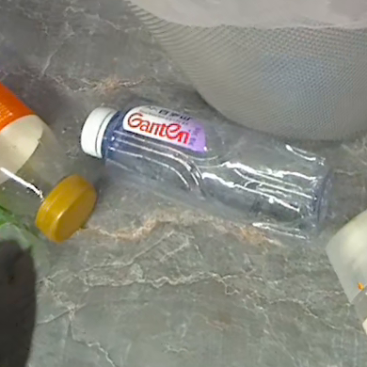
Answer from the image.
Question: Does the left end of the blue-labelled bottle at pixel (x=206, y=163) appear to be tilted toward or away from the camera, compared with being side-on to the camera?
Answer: Away.

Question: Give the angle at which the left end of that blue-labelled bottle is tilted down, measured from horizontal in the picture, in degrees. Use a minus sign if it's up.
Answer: -20

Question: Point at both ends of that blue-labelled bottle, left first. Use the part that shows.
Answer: (x=85, y=120) and (x=327, y=206)

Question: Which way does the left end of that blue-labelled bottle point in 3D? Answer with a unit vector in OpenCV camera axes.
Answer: x=-0.90, y=-0.32, z=0.29

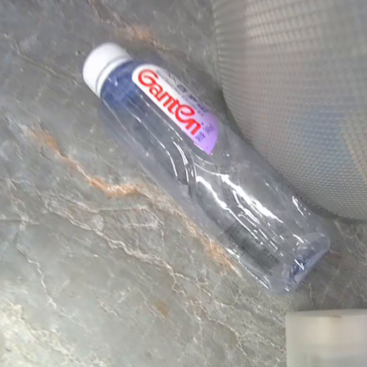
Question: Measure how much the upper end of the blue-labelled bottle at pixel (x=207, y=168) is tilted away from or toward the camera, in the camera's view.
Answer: 13° away.

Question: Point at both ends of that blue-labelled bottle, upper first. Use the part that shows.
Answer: (x=92, y=50) and (x=308, y=272)

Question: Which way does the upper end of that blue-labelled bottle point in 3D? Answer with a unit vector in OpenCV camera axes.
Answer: x=-0.70, y=-0.68, z=0.21

